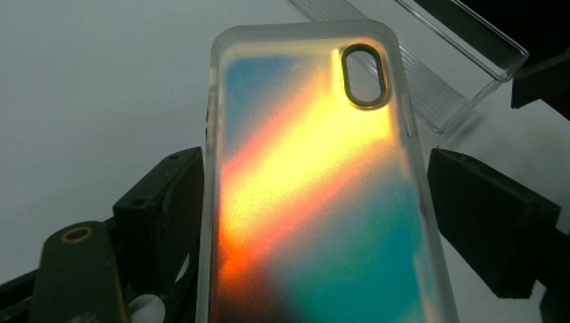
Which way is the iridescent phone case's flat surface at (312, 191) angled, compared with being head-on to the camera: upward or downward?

up

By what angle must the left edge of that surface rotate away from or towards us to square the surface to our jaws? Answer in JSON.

{"turn": "towards", "degrees": 3}

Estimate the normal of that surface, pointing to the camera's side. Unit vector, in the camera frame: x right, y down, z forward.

[-0.04, -0.27, -0.96]

